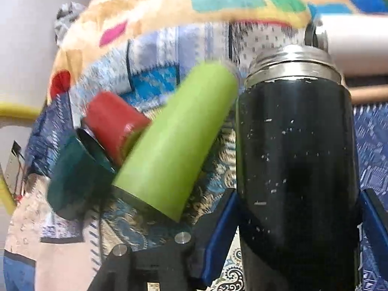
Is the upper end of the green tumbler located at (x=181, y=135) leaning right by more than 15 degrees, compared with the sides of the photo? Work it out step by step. Ends: upper (x=228, y=61); lower (x=144, y=213)
Result: Yes.
